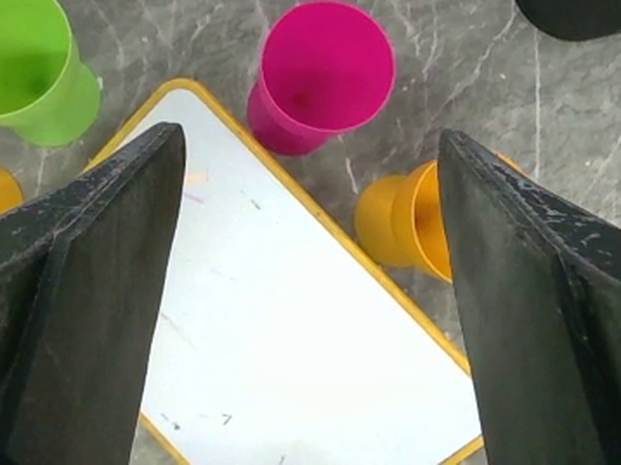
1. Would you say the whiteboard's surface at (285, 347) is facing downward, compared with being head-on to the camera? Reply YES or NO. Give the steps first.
Normal (right, down, forward): x=-0.24, y=0.39, z=-0.89
Result: YES
